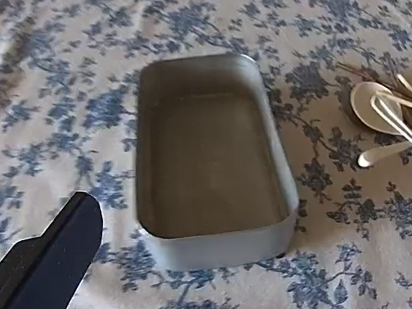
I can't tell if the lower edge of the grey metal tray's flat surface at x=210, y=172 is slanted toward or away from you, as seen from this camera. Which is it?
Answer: toward me
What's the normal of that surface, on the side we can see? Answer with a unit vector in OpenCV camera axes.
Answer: [-0.08, -0.64, -0.77]
